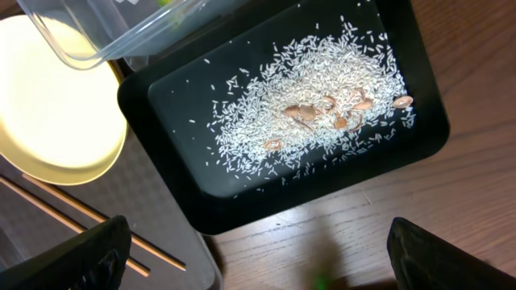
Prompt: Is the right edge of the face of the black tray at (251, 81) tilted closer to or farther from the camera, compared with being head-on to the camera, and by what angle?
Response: Closer by 8 degrees

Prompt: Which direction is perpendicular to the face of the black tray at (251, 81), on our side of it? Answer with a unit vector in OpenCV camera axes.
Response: (-0.11, 0.29, -0.95)

